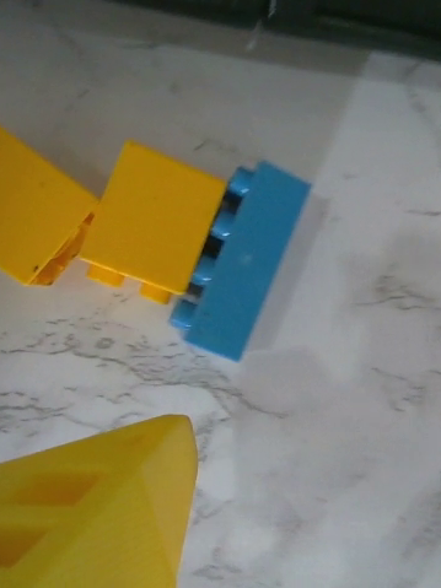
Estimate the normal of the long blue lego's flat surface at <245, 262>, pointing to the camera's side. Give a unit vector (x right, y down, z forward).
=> [0.11, 0.00, -0.99]
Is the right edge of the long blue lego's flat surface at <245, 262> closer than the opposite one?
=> Nope.
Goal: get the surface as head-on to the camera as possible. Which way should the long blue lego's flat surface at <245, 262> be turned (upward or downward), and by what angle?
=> Turn it downward by 4 deg.
